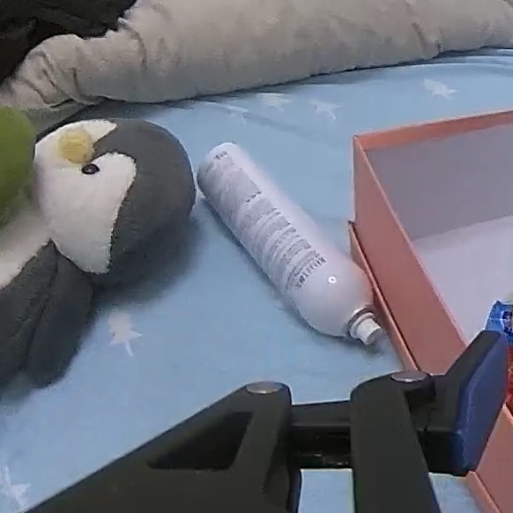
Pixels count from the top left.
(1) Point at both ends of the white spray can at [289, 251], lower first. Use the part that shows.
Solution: [376, 345] and [207, 152]
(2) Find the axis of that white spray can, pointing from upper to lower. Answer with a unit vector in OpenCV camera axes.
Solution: [0.53, 0.61, -0.59]
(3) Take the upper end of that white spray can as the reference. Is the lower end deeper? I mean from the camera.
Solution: no
